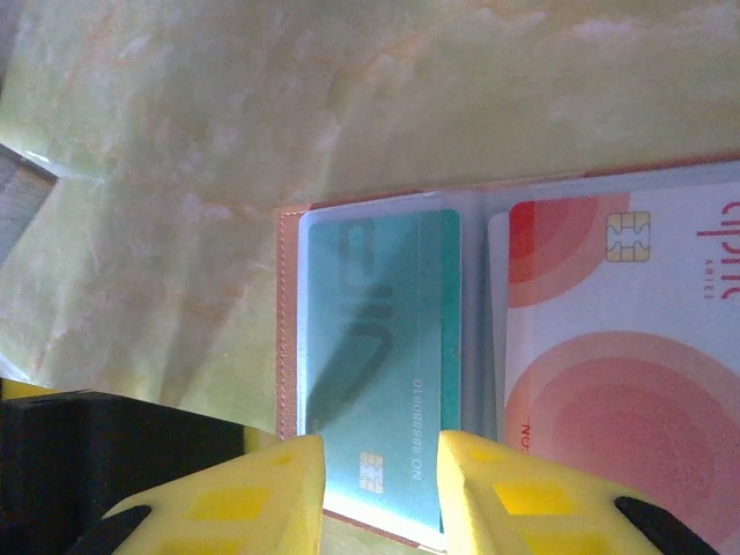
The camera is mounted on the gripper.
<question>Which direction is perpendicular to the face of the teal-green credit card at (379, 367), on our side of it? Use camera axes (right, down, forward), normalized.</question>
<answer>[-0.57, -0.04, -0.82]</answer>
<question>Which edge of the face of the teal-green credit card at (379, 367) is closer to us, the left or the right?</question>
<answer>the right edge</answer>
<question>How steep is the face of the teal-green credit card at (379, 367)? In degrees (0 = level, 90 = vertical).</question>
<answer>2 degrees</answer>
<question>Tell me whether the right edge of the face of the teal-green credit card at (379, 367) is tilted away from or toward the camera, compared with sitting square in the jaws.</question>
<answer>toward the camera</answer>
